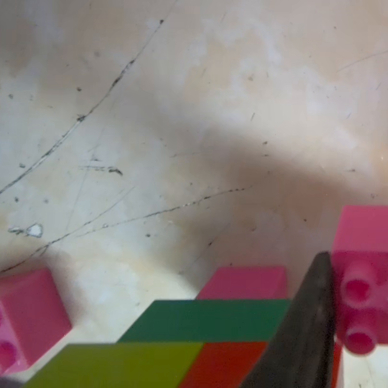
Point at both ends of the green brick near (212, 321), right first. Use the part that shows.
(287, 321) and (124, 321)

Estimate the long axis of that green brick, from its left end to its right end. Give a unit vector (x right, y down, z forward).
[0.86, 0.06, -0.51]

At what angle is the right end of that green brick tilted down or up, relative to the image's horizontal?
0 degrees

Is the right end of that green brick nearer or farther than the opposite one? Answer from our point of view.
nearer

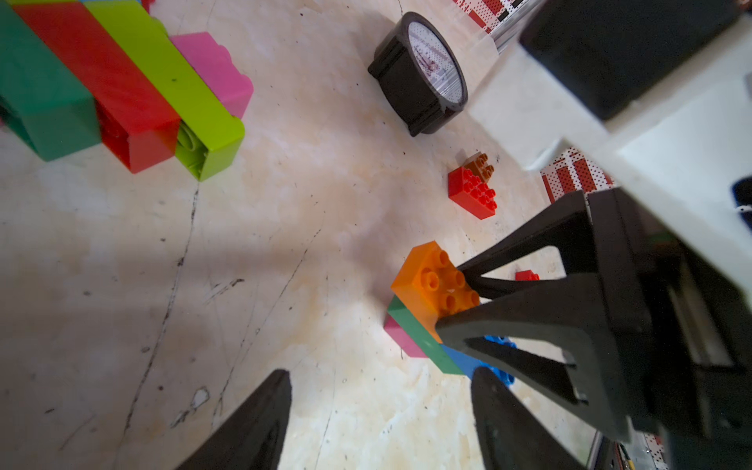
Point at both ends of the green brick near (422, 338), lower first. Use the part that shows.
(459, 379) and (390, 301)

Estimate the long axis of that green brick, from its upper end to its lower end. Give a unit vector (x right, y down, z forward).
[0.64, 0.72, 0.25]

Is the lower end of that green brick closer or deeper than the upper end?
deeper

